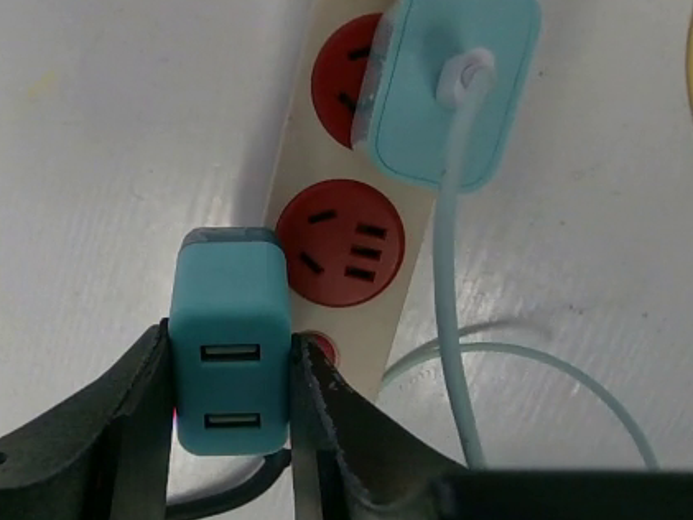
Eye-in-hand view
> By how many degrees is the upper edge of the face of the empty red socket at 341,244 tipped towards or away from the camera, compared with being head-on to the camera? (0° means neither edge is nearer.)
10° towards the camera
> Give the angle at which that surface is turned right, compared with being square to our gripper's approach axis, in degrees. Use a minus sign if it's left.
-4
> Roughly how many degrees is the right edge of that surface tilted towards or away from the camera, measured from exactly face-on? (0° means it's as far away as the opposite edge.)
3° away from the camera
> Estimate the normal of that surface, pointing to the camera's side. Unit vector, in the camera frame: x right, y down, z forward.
x=0.06, y=0.19, z=-0.98
